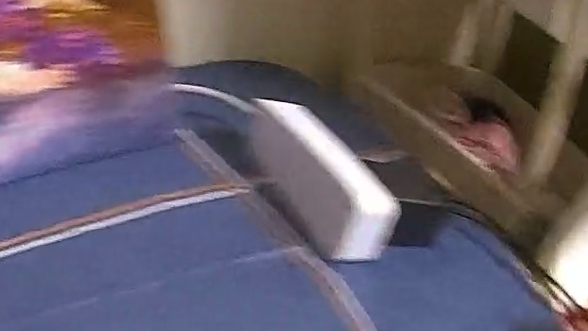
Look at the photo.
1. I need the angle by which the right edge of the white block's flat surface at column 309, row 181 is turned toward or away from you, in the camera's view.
53° toward
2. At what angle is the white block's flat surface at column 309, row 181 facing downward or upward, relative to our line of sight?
1° down
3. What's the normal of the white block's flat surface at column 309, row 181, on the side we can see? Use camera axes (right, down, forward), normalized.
x=-0.81, y=0.00, z=-0.58
